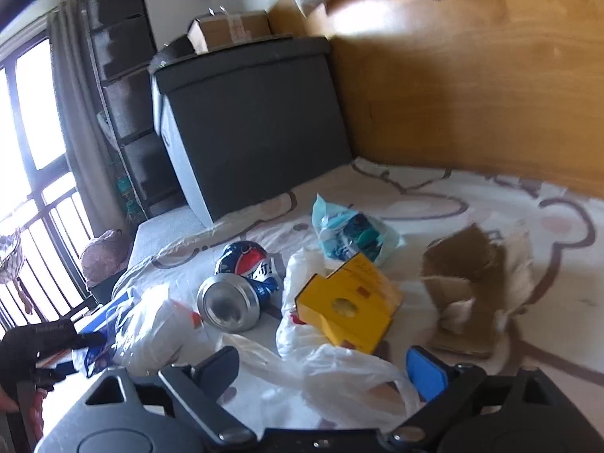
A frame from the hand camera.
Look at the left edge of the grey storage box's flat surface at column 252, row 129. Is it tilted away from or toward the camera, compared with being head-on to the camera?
Toward.
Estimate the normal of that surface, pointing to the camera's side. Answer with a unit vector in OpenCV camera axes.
x=0.45, y=0.19, z=-0.87
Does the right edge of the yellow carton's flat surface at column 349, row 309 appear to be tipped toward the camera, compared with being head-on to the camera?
Nope.
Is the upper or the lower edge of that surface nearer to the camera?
Lower.
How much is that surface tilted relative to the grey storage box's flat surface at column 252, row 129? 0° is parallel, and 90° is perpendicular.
52 deg.
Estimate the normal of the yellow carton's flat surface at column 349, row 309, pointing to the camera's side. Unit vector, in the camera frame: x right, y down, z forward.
x=0.25, y=-0.65, z=-0.72
